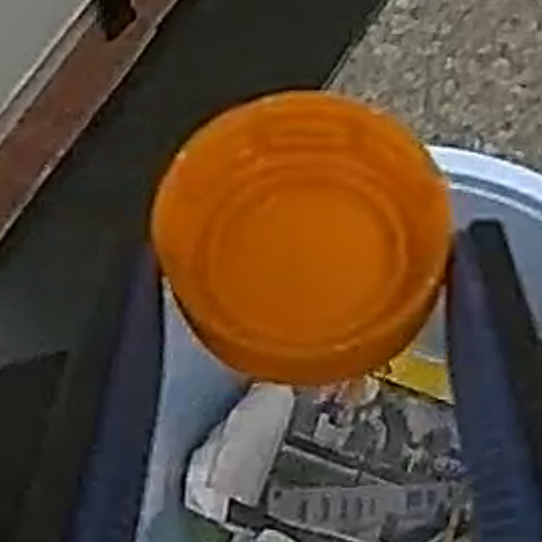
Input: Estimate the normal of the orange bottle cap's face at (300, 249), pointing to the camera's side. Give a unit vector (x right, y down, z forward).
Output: x=-0.07, y=-0.31, z=-0.95
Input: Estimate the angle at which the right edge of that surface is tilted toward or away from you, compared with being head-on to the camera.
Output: 3 degrees toward
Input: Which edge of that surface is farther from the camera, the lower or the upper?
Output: Upper
